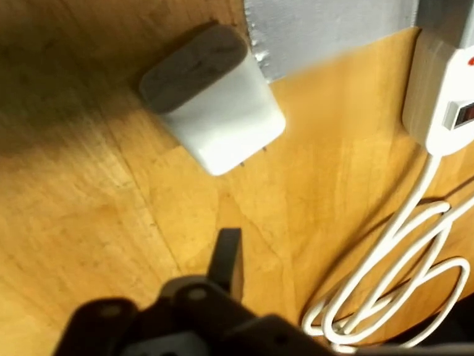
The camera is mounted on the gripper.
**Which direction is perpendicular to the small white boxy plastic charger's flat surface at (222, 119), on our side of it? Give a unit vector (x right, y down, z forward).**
[0.39, 0.64, -0.66]

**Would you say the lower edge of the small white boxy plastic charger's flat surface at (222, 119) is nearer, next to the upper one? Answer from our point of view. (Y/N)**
N

